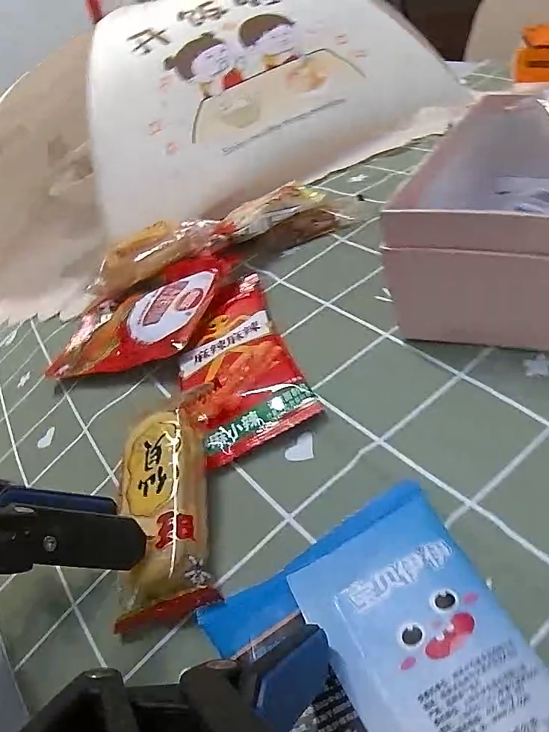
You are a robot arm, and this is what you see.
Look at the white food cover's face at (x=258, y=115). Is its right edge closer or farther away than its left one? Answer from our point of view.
Farther away.
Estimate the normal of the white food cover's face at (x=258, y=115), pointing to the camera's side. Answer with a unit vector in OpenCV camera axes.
[0.19, -0.06, -0.98]
